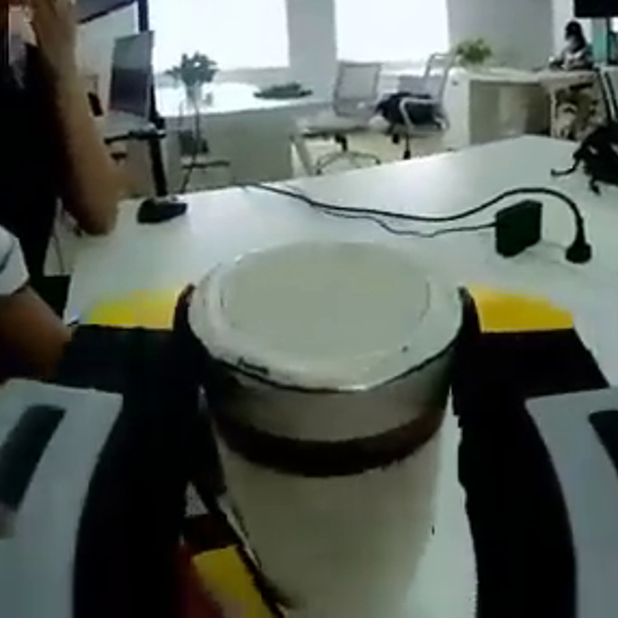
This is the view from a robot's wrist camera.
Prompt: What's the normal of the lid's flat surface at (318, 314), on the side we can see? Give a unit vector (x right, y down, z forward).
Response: [0.02, -0.72, -0.70]

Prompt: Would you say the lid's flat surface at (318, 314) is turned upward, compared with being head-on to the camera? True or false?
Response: True.

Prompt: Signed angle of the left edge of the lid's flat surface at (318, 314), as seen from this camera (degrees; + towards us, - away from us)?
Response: 2

